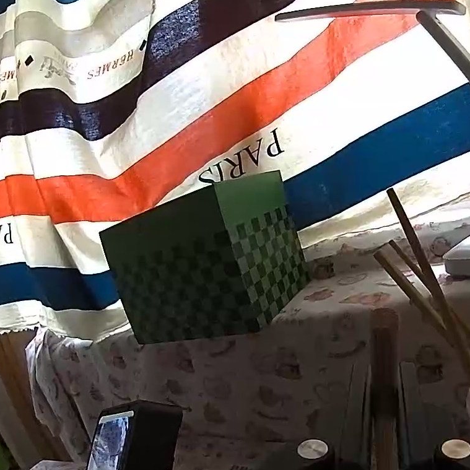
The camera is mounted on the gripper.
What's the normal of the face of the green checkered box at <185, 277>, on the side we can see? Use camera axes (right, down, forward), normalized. x=-0.51, y=0.24, z=-0.83
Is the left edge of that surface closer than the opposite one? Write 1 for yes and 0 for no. 0
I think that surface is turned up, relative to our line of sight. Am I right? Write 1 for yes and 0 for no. 0
